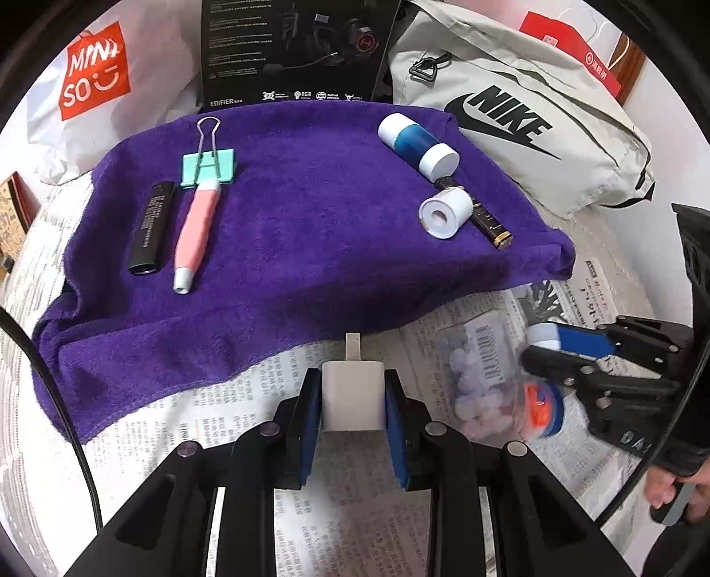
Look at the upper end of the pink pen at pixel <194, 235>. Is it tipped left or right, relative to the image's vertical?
Right

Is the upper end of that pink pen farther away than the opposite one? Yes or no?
Yes

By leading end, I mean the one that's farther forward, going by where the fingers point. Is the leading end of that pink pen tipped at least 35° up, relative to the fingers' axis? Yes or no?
Yes

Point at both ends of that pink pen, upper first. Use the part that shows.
<212, 179> and <180, 294>

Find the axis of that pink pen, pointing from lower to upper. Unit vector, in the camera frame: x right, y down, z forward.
x=-0.10, y=-0.87, z=0.47

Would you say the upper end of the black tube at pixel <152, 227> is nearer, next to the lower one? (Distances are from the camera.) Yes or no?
No

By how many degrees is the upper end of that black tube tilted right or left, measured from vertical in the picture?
17° right

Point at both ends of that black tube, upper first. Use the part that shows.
<168, 180> and <139, 276>

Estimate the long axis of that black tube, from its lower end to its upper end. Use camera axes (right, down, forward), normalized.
x=-0.21, y=-0.86, z=0.47

